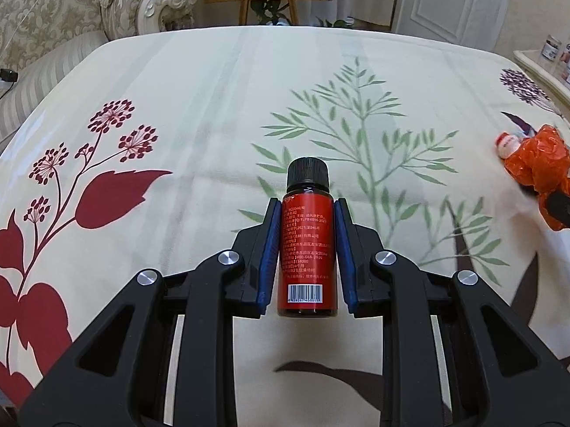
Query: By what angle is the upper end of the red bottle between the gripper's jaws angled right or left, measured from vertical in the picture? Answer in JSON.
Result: {"direction": "right", "degrees": 1}
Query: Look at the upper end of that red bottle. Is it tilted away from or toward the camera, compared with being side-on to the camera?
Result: away
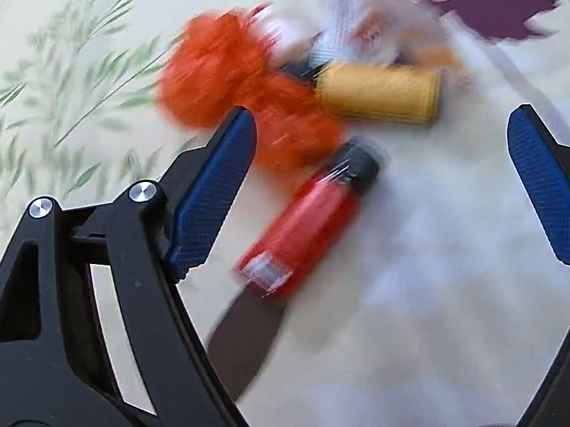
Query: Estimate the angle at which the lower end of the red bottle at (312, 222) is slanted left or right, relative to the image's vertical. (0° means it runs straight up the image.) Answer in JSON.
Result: {"direction": "left", "degrees": 37}
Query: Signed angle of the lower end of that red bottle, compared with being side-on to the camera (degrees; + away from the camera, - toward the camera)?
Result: -8
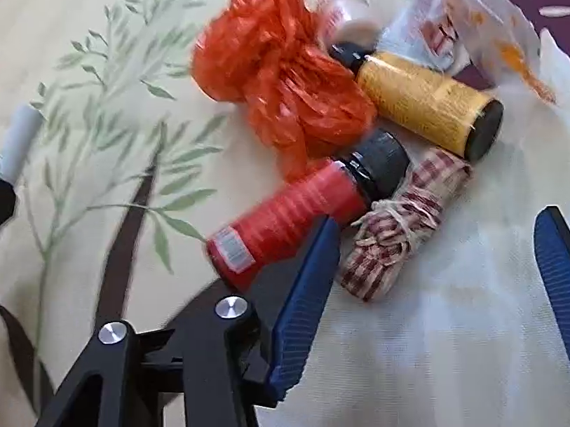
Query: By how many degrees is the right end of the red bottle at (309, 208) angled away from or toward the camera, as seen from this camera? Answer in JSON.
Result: {"direction": "away", "degrees": 5}
